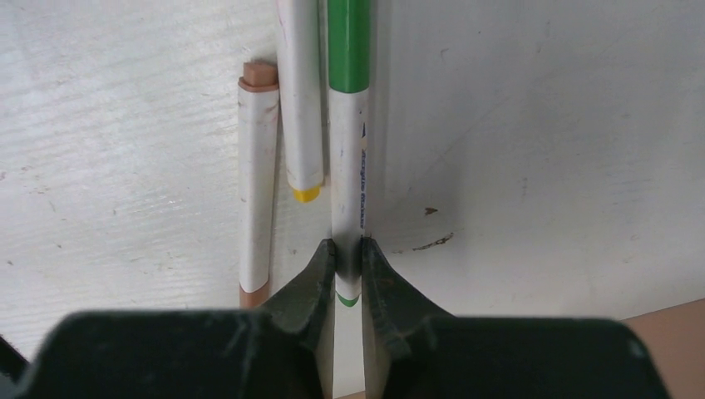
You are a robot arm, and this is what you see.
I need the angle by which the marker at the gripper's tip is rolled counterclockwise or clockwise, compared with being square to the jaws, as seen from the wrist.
1° clockwise
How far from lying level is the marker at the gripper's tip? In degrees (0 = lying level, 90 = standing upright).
2°
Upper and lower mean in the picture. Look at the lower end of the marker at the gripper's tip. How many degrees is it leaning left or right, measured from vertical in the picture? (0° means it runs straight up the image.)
1° left
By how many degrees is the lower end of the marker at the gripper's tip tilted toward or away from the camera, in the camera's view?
31° away from the camera
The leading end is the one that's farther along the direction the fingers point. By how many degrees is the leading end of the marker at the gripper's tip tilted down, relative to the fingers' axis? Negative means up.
-73
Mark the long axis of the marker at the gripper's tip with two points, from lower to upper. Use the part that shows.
346,306 and 350,0
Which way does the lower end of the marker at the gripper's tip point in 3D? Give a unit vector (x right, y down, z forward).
(-0.02, 0.84, 0.54)
